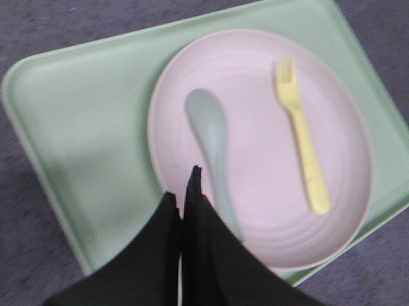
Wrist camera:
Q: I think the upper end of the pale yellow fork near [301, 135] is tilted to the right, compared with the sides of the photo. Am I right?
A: no
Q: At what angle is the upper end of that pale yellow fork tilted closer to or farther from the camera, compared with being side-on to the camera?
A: farther from the camera by 8 degrees
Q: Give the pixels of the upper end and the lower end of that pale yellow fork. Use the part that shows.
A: [279, 59] and [325, 213]
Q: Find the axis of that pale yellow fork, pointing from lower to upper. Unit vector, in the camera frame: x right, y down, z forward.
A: x=-0.23, y=-0.96, z=0.15
